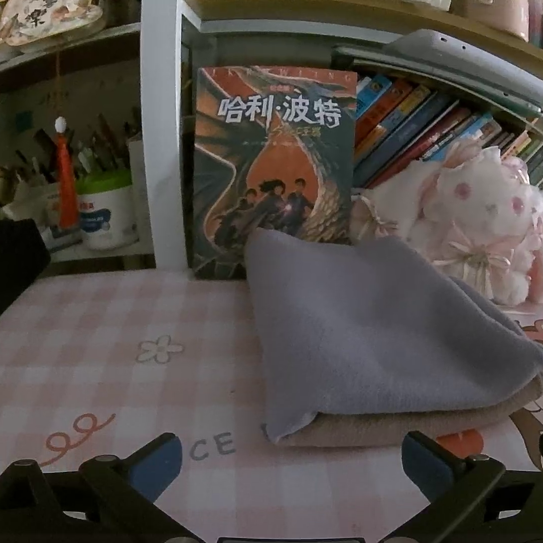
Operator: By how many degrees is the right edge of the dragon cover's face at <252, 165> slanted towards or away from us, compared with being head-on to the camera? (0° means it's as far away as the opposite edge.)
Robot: 8° towards us
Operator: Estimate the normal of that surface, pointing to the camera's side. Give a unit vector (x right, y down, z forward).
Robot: (-0.09, 0.19, -0.98)
